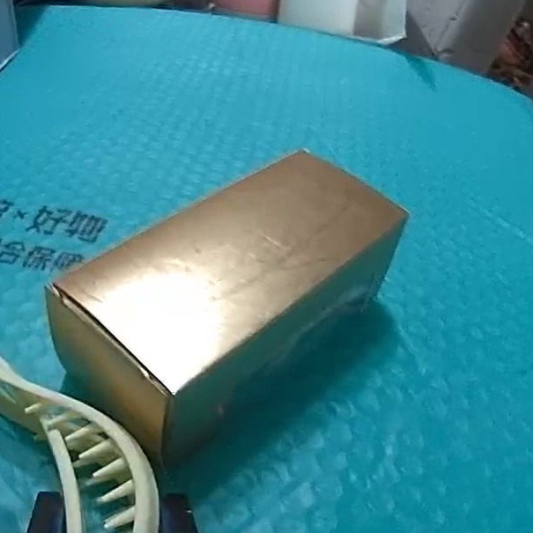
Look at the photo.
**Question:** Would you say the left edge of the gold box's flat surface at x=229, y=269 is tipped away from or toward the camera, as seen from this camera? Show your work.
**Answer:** Normal (right, down, forward): x=0.15, y=-0.72, z=-0.67
Result: toward

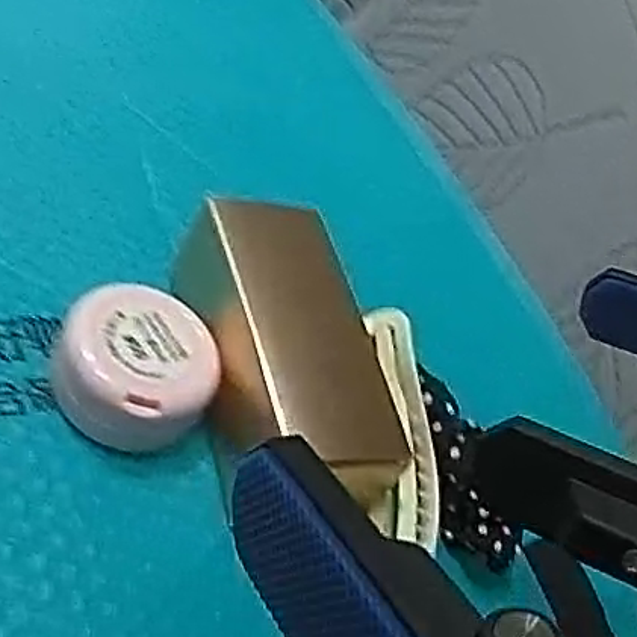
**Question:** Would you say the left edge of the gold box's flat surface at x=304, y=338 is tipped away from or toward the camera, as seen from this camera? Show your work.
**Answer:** Normal (right, down, forward): x=0.48, y=-0.60, z=-0.64
Result: toward

